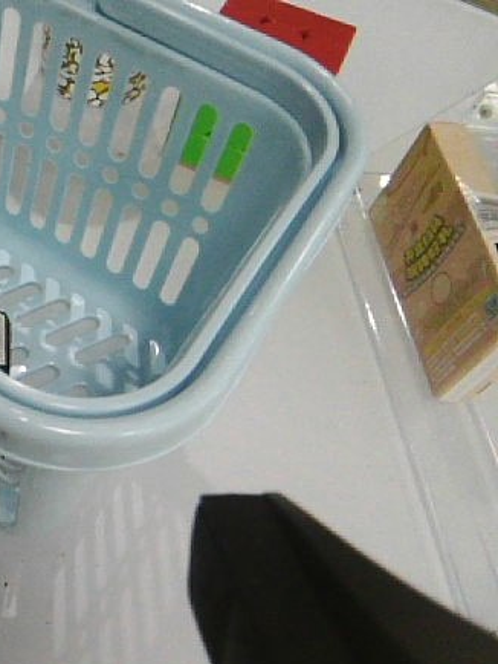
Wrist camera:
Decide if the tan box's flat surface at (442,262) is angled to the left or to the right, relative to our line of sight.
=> left
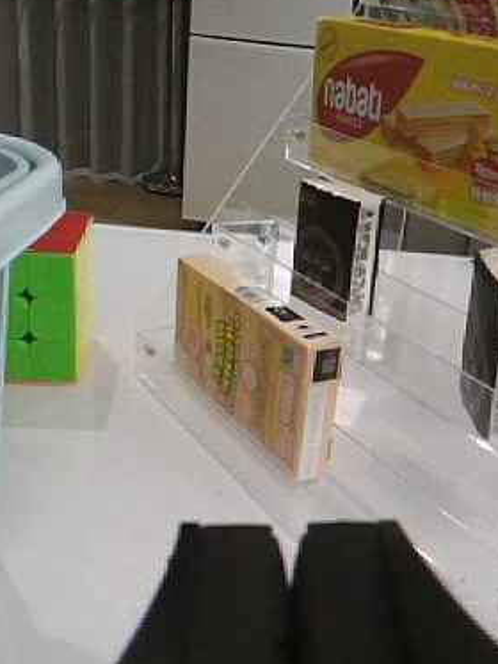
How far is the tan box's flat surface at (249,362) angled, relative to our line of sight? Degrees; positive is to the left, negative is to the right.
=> 61
